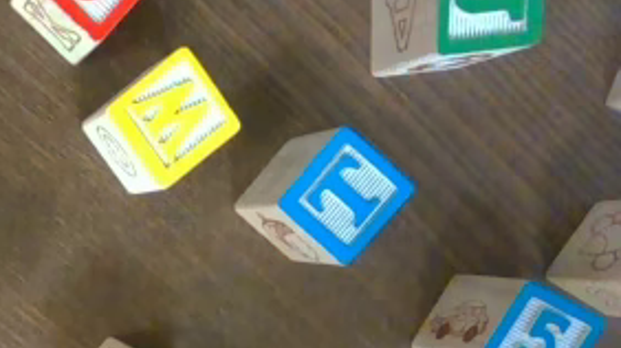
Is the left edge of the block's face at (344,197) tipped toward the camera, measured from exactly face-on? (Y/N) Y
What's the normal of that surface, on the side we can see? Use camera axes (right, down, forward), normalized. (0.48, -0.06, -0.87)
